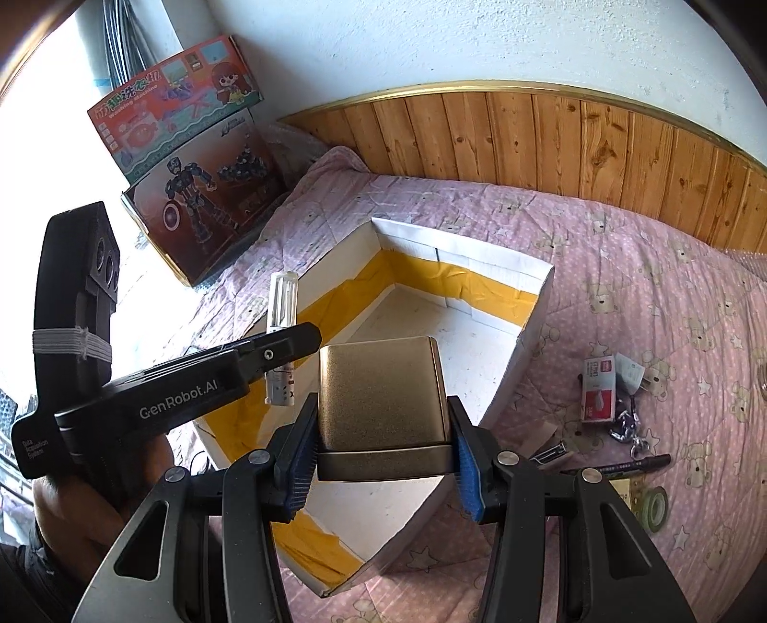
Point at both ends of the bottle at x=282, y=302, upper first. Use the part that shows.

x=285, y=270 and x=280, y=333

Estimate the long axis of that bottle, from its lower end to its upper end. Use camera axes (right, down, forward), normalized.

(0.03, -0.99, 0.16)

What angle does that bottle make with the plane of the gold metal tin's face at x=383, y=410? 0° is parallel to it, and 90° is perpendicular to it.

19°

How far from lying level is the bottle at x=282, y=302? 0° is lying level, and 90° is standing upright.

31°

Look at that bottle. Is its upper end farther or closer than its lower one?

Farther

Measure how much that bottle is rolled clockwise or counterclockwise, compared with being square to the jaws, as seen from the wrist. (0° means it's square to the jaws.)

2° clockwise

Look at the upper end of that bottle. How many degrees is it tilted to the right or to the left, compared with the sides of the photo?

5° to the right

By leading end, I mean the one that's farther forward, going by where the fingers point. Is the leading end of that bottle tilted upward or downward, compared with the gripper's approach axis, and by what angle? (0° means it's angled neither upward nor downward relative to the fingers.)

69° upward

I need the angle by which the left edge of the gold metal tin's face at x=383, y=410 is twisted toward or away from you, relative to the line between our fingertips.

6° away from me

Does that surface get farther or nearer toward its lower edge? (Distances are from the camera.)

Nearer

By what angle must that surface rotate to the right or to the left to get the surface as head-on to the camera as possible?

Turn it 6° to the right

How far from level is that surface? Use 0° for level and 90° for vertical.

16°

